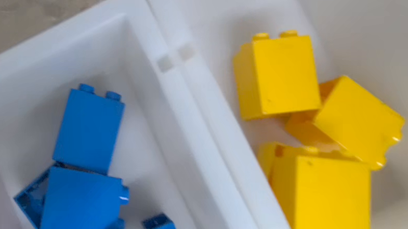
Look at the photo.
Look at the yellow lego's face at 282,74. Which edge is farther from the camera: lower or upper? upper
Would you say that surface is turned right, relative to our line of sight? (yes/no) yes
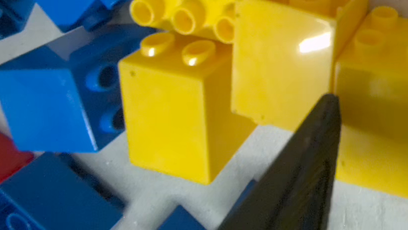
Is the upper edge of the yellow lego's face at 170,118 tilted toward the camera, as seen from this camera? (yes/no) yes
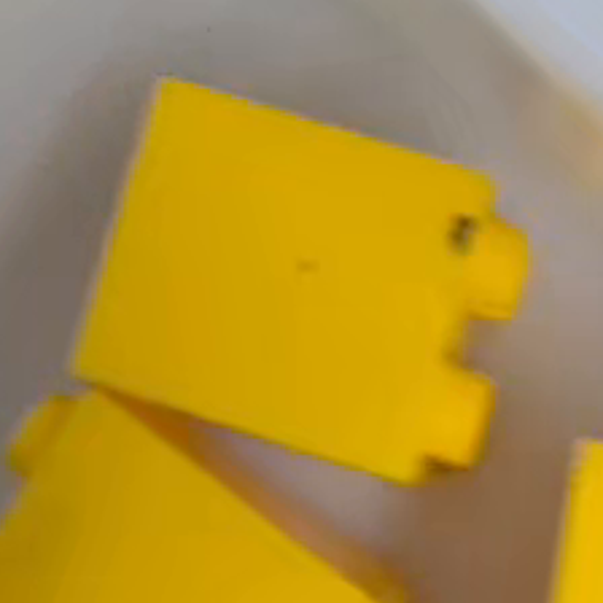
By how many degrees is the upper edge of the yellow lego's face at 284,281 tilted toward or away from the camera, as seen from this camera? away by 10 deg
